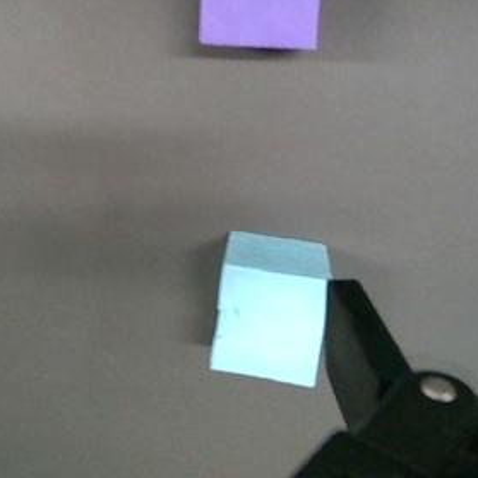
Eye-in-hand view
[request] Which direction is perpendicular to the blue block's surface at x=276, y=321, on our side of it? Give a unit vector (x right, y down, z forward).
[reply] x=-0.09, y=0.31, z=-0.95
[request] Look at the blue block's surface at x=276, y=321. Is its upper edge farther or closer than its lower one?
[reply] closer
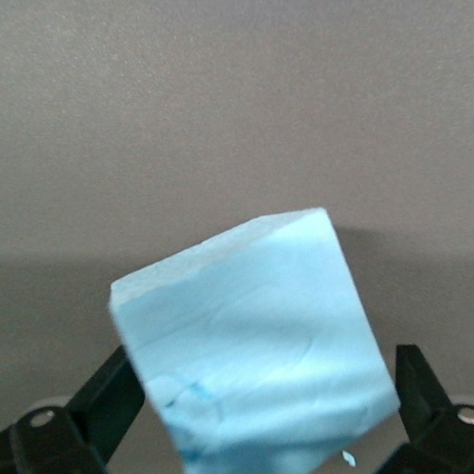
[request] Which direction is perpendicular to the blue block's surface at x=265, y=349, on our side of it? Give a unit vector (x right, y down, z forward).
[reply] x=0.01, y=0.13, z=-0.99
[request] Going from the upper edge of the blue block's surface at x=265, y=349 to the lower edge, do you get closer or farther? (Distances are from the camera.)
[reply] farther
